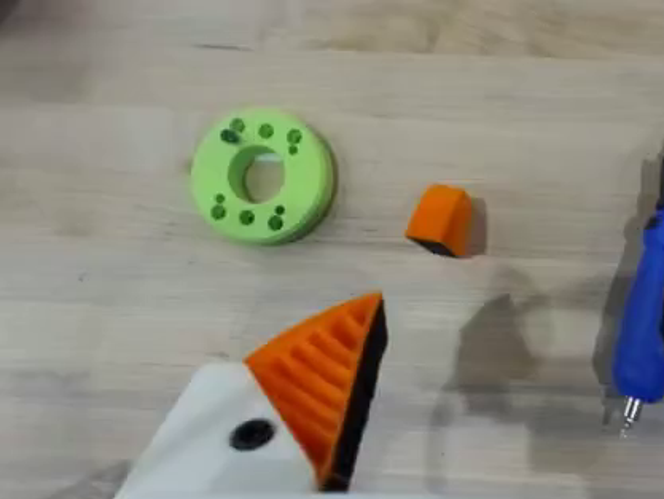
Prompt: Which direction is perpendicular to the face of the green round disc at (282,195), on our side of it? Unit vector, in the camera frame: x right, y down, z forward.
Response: (-0.34, -0.10, -0.94)

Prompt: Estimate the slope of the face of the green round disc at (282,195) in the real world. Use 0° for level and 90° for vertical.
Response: 0 degrees

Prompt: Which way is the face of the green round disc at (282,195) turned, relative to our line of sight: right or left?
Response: left

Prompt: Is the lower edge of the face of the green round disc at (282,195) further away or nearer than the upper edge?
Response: nearer

